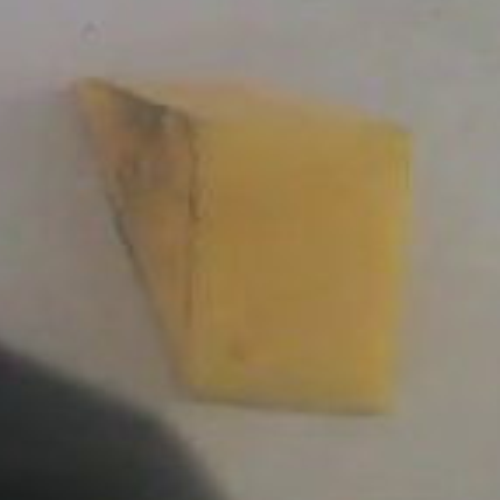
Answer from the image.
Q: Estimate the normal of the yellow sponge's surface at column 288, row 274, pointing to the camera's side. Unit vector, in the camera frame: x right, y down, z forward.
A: [0.22, 0.45, -0.87]
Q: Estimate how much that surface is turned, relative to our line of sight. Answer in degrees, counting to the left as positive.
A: -15
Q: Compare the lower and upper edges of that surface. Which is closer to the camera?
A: The upper edge
